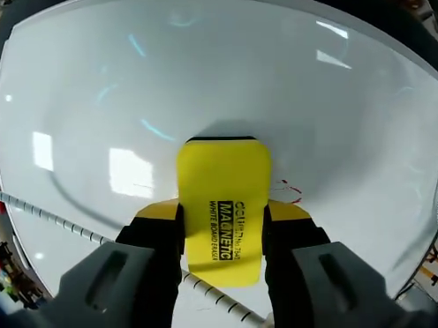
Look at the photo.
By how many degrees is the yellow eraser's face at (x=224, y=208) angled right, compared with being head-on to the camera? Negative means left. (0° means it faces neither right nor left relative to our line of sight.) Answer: 2
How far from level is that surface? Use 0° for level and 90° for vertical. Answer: 5 deg
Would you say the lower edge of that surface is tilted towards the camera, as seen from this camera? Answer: No
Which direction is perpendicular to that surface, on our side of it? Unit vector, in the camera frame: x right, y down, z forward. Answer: [-0.01, 0.16, -0.99]
